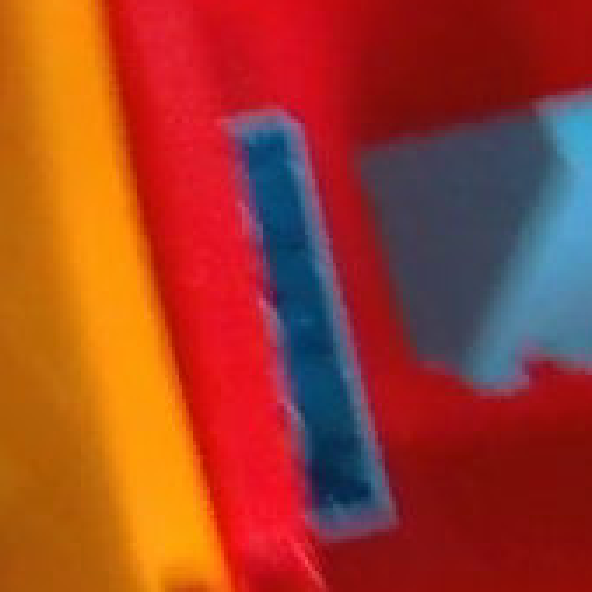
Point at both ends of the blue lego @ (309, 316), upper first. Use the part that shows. (261, 112) and (359, 532)
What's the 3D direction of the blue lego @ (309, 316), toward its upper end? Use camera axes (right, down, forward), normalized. [-0.19, -0.98, -0.09]
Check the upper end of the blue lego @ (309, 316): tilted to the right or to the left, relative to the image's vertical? To the left
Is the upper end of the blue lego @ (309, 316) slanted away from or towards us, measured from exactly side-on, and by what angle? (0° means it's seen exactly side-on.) 6 deg towards us
